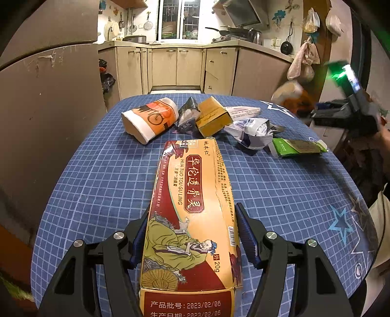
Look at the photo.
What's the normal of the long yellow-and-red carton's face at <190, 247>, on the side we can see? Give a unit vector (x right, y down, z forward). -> (0.11, -0.80, -0.58)
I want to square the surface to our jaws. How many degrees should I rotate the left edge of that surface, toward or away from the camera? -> Turn it away from the camera by 6°.
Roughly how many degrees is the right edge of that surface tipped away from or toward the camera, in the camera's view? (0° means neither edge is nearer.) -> Away from the camera by 5°.
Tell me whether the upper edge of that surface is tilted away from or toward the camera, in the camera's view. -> Away from the camera.
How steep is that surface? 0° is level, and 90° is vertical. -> 6°.
